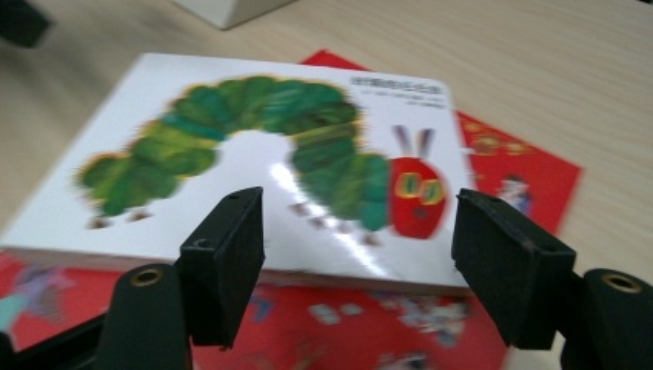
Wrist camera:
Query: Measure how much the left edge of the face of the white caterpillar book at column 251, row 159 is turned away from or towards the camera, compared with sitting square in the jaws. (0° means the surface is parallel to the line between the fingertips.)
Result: Towards by 3°.
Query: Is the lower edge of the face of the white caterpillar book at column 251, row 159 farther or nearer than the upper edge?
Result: Nearer.
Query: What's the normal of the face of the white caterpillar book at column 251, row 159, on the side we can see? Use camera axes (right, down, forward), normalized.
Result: x=0.06, y=-0.61, z=-0.79
